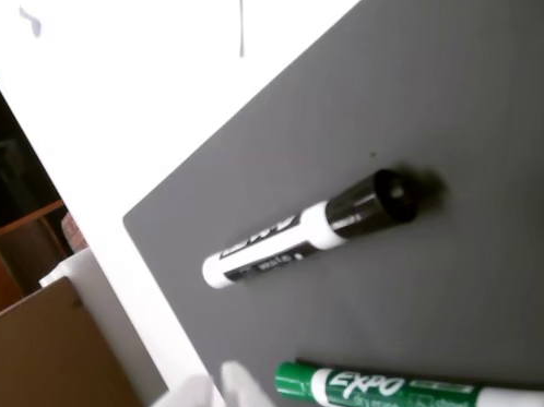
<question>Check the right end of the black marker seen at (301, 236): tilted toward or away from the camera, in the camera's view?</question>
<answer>Toward the camera</answer>
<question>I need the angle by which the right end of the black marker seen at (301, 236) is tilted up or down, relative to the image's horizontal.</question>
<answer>23 deg up</answer>
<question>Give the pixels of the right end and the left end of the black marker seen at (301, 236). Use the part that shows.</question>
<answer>(410, 190) and (204, 277)</answer>
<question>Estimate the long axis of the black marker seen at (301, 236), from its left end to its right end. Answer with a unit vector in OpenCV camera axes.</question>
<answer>[0.58, -0.35, -0.73]</answer>
